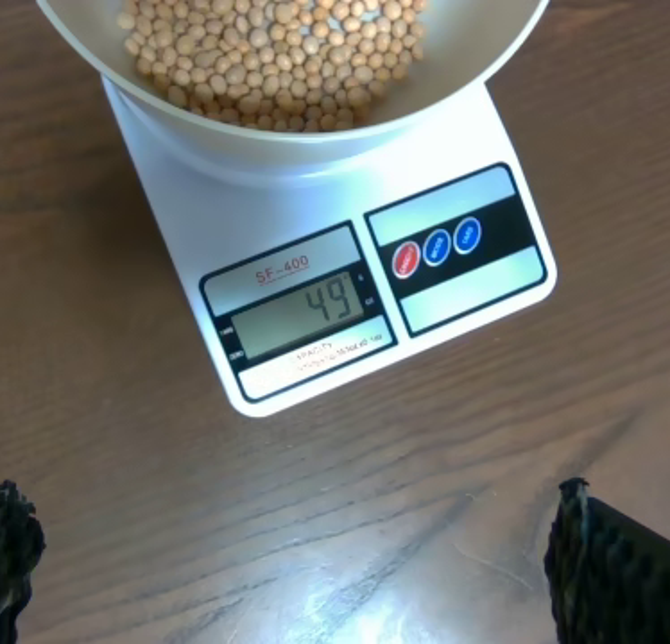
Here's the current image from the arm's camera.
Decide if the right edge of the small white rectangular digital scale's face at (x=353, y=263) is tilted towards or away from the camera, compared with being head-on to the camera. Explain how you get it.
Normal (right, down, forward): [0.17, 0.00, -0.98]
Result: away

